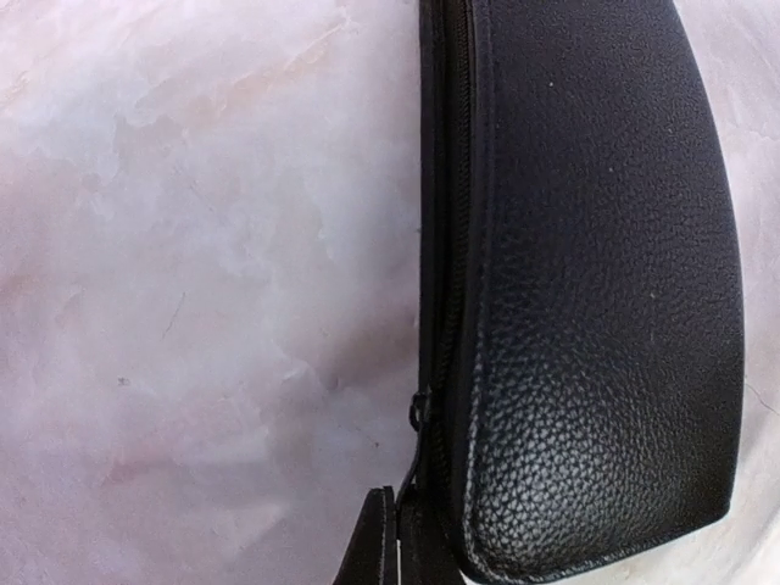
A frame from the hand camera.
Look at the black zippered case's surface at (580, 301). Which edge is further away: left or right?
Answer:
right
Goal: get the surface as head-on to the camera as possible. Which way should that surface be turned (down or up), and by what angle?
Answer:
turn it 11 degrees down
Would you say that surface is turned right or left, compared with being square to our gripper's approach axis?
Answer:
right
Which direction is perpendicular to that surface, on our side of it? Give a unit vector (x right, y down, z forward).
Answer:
(0.24, -0.17, -0.95)
